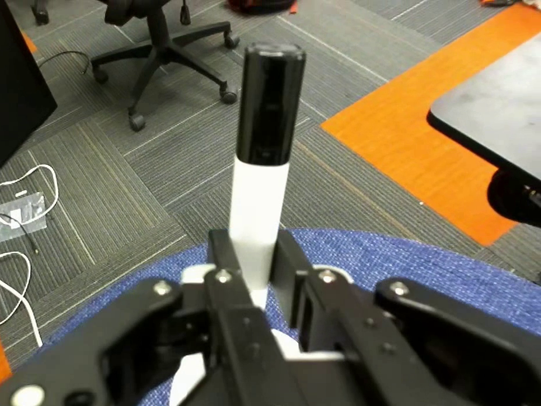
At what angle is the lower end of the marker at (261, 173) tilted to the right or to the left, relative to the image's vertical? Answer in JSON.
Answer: {"direction": "left", "degrees": 7}
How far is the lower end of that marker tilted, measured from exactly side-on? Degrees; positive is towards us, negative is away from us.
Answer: -27
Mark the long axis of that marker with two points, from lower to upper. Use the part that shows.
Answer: (246, 294) and (277, 44)
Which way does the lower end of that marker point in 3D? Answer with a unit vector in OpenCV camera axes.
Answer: [-0.12, 0.87, 0.48]
